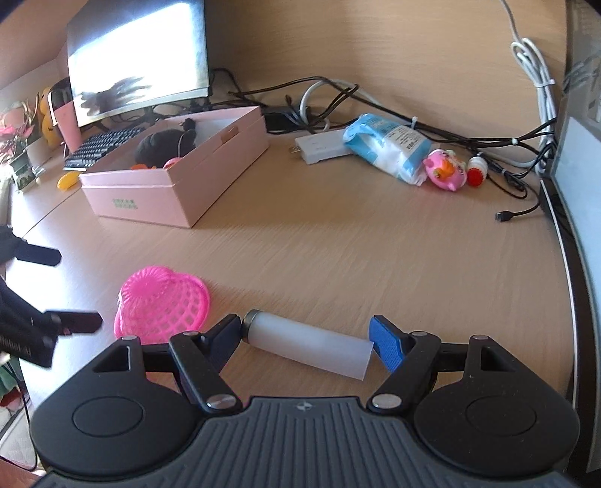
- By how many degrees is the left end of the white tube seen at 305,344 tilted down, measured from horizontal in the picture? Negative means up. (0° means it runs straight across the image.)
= -18
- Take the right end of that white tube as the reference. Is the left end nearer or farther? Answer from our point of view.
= farther
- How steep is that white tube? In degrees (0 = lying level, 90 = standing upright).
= 3°
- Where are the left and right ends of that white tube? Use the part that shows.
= 242,322 and 368,363
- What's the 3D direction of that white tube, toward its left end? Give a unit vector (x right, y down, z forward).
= x=-0.93, y=-0.22, z=0.31
